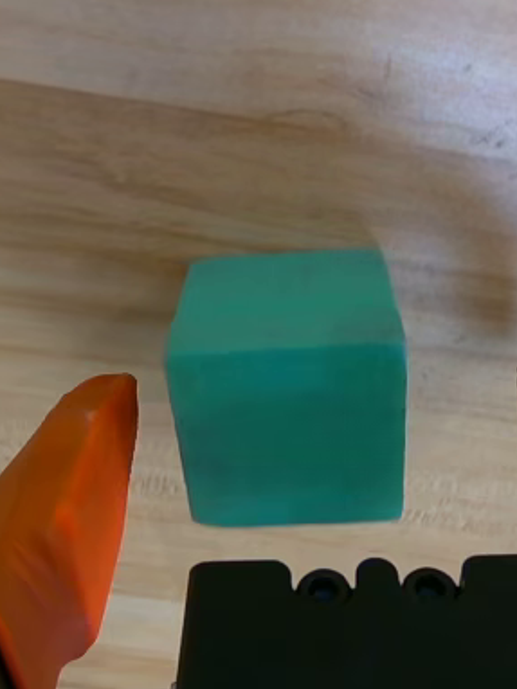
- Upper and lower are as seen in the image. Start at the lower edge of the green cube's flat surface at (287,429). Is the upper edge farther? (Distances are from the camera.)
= nope
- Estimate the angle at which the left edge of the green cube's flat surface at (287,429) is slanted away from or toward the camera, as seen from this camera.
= 1 degree away from the camera
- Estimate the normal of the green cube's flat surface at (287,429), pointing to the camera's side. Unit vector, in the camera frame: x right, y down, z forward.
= (-0.05, 0.48, -0.88)
